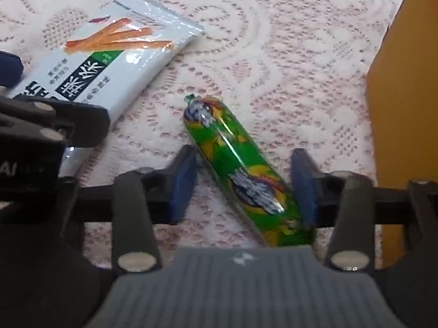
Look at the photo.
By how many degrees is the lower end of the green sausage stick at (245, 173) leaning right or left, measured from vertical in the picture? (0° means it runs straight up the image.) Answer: right by 35°
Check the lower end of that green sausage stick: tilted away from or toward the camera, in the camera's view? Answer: toward the camera
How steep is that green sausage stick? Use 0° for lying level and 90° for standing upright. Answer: 0°
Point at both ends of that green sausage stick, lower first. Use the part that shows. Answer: (300, 250) and (192, 93)
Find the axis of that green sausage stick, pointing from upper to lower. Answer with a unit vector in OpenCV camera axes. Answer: (0.51, 0.79, -0.35)
